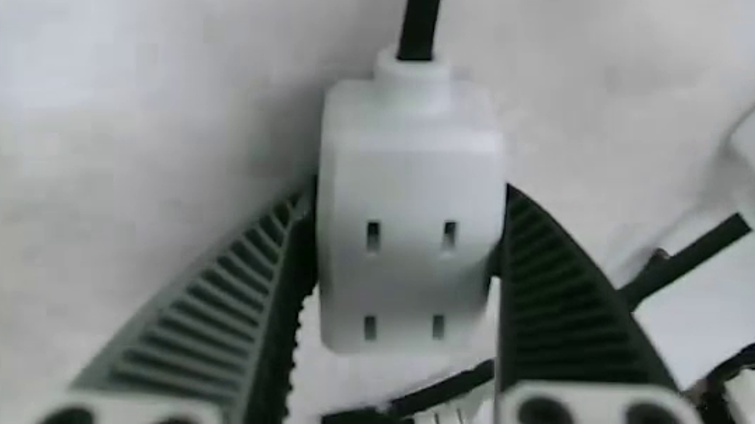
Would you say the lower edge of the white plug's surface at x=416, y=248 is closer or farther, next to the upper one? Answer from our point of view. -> farther
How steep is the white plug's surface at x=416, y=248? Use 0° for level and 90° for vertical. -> 15°
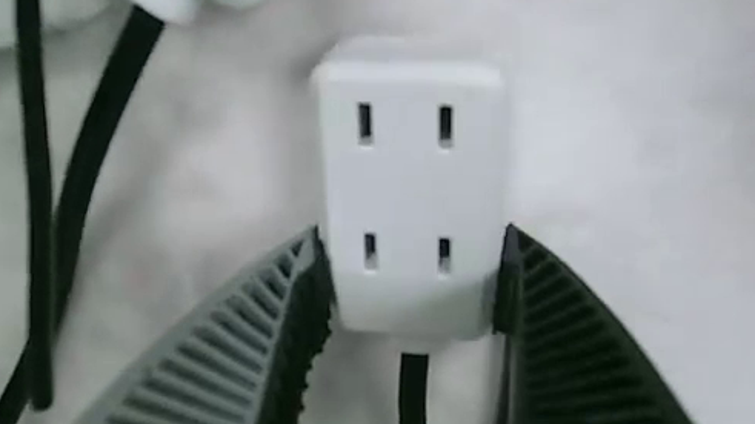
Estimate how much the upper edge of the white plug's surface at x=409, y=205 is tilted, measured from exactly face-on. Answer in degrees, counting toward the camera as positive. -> 31
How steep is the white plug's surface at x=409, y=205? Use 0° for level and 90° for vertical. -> 5°
